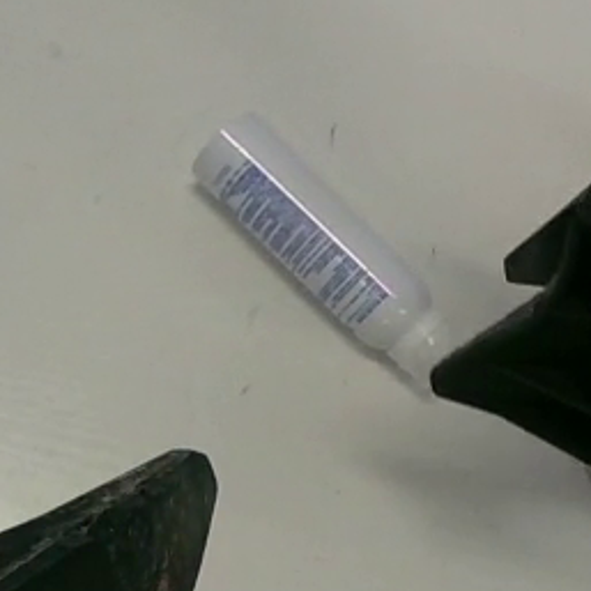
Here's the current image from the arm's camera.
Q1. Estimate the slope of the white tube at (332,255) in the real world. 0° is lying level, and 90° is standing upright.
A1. 2 degrees.

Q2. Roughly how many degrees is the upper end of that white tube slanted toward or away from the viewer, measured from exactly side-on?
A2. Away by 4 degrees.

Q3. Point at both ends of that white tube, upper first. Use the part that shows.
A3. (216,134) and (441,368)

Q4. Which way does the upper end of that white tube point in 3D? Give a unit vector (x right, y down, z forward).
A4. (-0.69, -0.72, 0.06)

